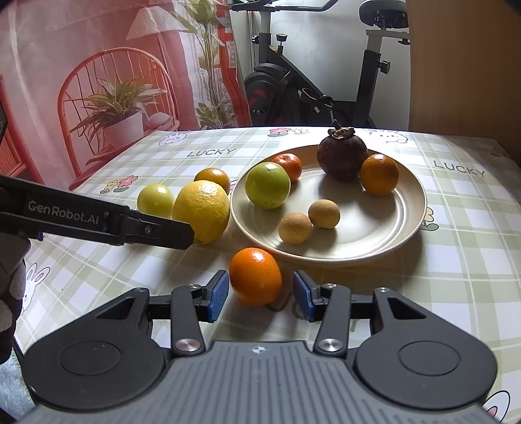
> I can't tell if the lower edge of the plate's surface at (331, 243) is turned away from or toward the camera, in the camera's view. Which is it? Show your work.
Normal (right, down, forward): (-0.17, -0.78, -0.61)
Result: toward the camera
